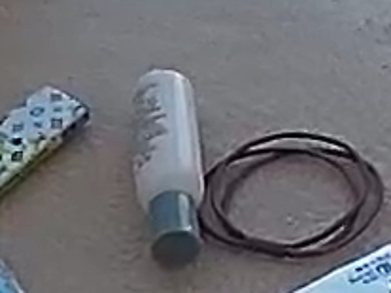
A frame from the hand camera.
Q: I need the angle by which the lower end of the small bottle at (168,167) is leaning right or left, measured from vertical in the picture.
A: right by 4 degrees
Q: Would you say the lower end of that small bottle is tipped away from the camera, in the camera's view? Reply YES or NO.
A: NO
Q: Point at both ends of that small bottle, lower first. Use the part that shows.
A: (175,266) and (162,68)
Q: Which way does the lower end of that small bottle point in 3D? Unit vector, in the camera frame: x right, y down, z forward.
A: x=0.07, y=0.72, z=-0.69
